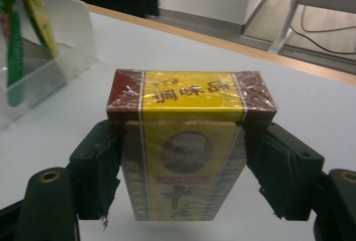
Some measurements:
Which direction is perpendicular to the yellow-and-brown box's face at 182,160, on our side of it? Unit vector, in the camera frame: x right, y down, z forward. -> x=0.06, y=0.72, z=-0.69
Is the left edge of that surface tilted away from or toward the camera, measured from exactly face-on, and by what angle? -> 7° toward the camera
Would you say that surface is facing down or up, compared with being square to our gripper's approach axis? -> down
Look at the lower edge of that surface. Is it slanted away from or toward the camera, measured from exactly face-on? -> away from the camera
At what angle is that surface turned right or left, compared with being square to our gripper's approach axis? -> 1° right
